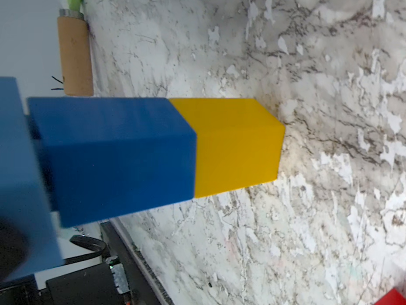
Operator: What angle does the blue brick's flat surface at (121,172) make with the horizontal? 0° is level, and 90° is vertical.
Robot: 85 degrees
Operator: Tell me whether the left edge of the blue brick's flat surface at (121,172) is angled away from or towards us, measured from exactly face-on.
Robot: towards
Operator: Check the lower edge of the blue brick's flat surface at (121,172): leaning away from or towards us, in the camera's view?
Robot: away
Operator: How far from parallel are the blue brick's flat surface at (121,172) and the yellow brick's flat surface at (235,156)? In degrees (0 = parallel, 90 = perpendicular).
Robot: 5 degrees
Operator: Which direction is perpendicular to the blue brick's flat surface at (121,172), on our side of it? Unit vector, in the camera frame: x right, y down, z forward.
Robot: [0.44, 0.42, -0.80]
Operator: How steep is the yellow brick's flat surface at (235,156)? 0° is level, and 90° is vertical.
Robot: 90 degrees
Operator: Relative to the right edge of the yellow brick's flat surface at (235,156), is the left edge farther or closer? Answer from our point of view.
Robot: closer
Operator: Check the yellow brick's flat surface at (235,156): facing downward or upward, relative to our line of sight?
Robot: down
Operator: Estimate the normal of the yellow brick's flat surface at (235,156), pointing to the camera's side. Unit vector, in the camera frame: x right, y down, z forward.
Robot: [0.35, 0.43, -0.83]
